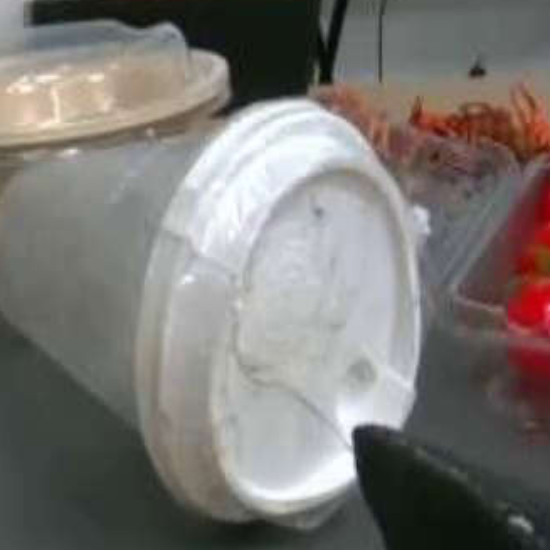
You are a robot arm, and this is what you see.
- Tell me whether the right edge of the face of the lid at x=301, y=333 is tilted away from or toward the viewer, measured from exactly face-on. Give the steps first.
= Normal (right, down, forward): (0.69, 0.17, -0.71)
Result: away from the viewer
